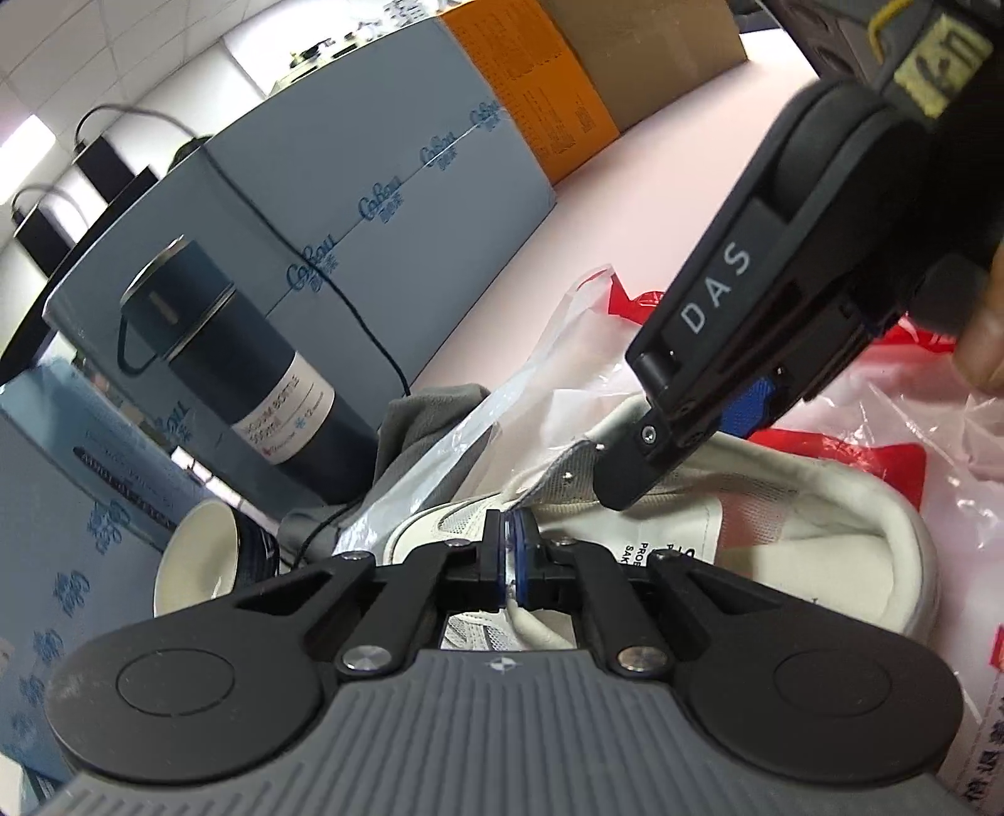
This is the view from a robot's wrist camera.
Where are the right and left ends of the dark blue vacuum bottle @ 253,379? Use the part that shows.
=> 369,485 and 147,266
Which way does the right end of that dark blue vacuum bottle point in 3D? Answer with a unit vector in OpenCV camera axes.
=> (0.51, 0.64, 0.57)
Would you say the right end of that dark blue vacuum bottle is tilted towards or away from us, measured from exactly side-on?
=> Away
